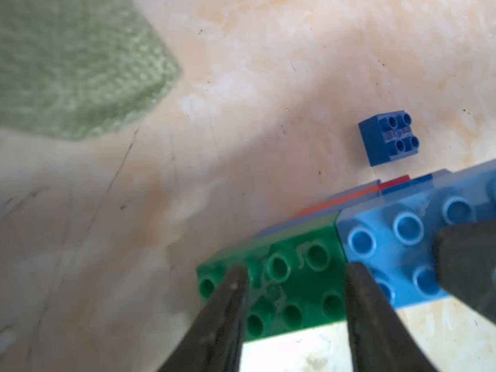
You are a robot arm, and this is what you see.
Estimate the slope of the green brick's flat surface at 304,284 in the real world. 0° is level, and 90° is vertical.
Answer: 49 degrees
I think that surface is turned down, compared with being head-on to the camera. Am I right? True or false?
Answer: True
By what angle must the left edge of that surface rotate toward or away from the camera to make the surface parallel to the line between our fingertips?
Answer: Turn it toward the camera by 18 degrees
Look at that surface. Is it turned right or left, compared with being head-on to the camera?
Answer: Left
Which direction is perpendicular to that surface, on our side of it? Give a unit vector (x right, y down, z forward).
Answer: x=-0.45, y=0.16, z=-0.88
